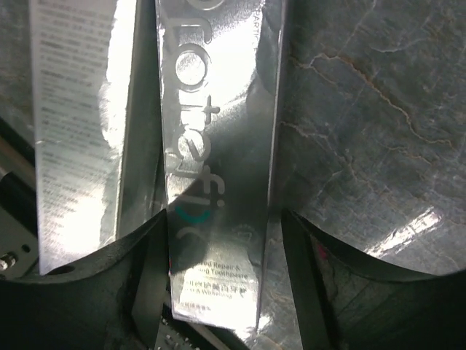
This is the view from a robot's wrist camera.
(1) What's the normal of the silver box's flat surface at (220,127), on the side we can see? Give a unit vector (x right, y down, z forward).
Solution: (-0.16, 0.32, -0.93)
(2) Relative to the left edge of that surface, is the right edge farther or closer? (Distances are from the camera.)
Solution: closer
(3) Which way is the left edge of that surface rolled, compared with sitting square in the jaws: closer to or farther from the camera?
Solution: farther from the camera
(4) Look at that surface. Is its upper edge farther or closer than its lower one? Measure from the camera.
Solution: closer
